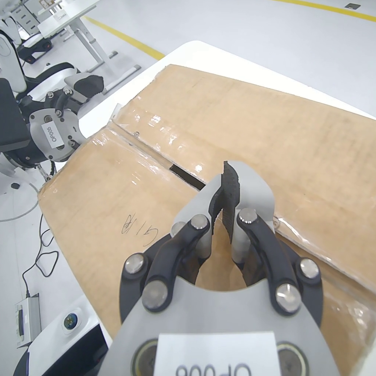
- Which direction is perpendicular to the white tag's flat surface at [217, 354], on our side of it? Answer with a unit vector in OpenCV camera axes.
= x=-0.13, y=-0.70, z=-0.71
